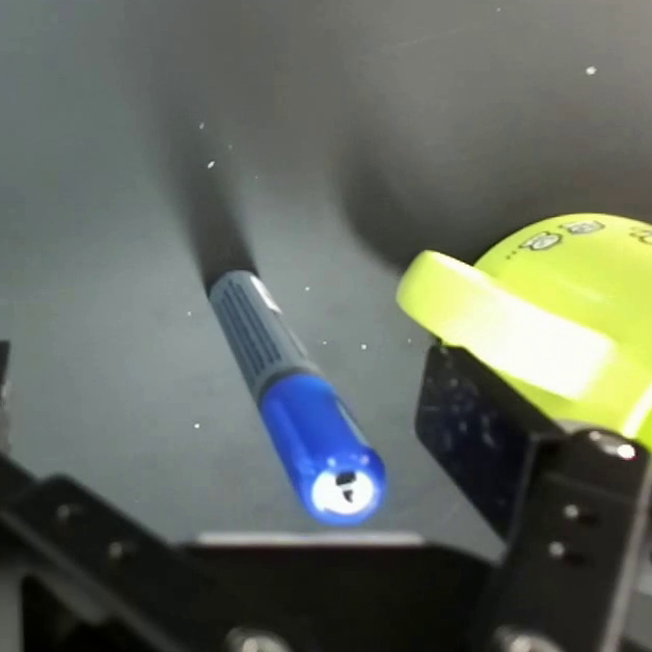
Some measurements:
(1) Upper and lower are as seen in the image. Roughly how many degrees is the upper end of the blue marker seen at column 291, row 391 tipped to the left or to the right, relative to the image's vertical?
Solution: 28 deg left
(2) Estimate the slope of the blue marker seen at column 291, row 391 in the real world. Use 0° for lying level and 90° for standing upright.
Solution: 88 deg
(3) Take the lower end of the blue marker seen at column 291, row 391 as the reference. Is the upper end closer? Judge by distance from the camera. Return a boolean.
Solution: False
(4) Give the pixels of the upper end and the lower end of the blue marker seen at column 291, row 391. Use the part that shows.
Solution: column 228, row 271 and column 360, row 520
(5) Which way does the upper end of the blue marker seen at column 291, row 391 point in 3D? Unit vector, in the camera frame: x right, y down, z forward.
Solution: x=-0.27, y=-0.37, z=0.89
